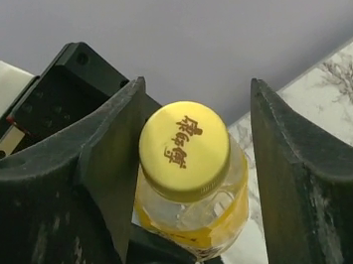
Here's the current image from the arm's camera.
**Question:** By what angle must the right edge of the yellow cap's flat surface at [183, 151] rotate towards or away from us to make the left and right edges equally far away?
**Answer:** Turn it 2 degrees away from us.

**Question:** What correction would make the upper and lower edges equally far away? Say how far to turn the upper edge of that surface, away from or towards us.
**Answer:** Turn it 14 degrees towards us.

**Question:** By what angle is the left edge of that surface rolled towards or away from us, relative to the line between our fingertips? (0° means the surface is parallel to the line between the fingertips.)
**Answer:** 4 degrees towards.

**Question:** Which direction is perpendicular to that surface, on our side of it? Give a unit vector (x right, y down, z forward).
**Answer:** [-0.04, -0.28, -0.96]

